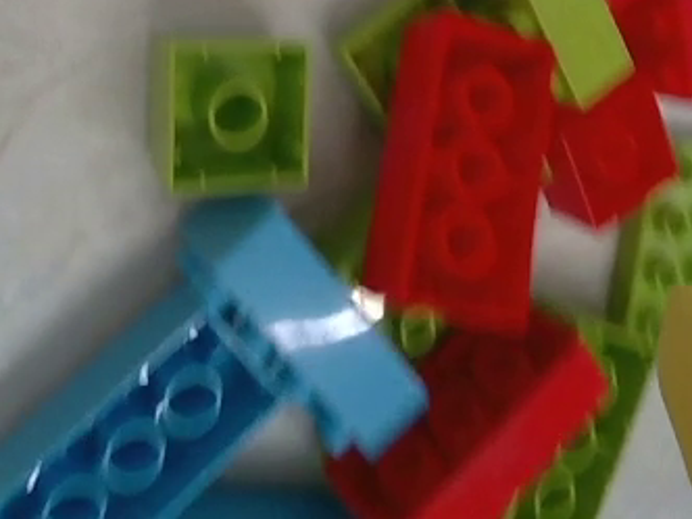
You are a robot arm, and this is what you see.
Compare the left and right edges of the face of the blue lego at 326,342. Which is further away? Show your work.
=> Normal (right, down, forward): (0.42, 0.30, -0.85)
Result: The right edge
